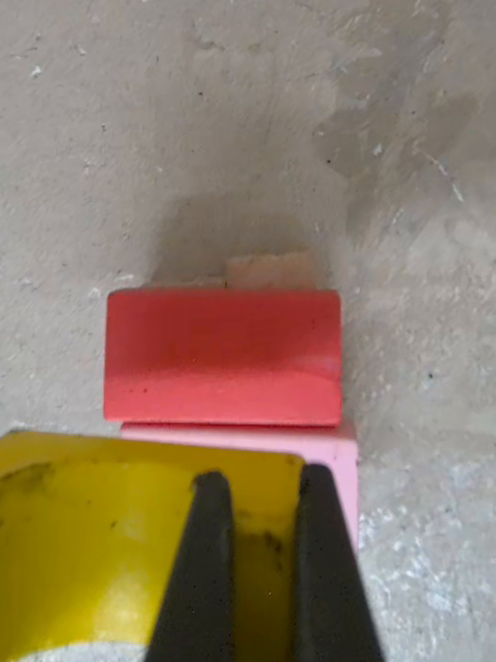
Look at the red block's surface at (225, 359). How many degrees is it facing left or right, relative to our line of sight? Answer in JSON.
{"direction": "left", "degrees": 6}

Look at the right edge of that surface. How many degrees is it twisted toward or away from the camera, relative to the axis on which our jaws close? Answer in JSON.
{"direction": "toward", "degrees": 5}

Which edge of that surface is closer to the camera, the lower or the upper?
upper

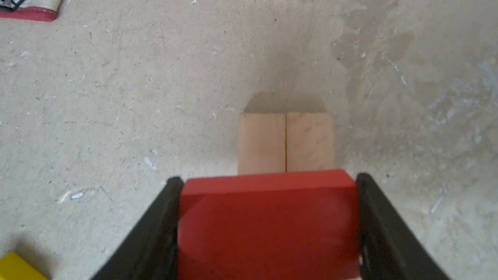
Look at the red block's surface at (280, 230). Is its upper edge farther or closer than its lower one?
closer

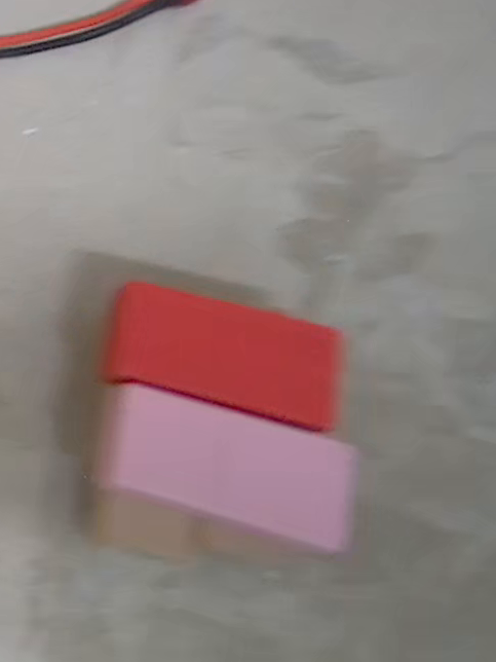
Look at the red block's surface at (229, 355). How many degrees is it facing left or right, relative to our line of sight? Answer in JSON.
{"direction": "right", "degrees": 27}

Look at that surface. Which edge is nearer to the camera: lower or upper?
lower

